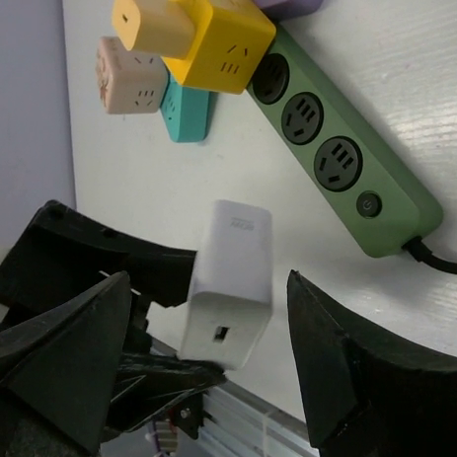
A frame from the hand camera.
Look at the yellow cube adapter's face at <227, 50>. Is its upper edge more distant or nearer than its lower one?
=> Nearer.
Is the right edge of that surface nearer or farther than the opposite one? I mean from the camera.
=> Farther.
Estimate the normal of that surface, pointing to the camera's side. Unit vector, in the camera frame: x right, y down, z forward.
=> [0.44, 0.78, -0.44]
